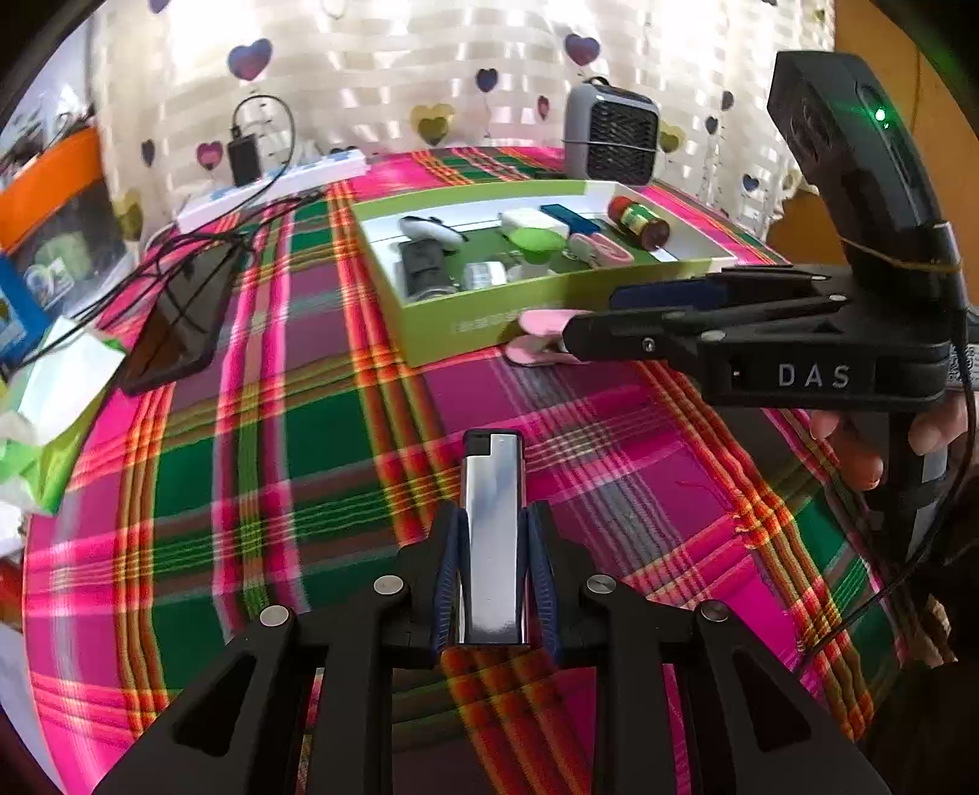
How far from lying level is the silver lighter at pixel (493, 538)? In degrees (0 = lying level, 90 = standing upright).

4°

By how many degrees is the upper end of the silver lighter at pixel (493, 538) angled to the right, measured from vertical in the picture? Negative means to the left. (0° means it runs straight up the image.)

-1

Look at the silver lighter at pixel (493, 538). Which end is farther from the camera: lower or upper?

the upper end

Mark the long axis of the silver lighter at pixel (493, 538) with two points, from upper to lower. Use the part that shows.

(491, 429) and (494, 645)

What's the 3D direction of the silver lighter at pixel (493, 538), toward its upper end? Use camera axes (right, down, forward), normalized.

[-0.01, -0.80, 0.60]

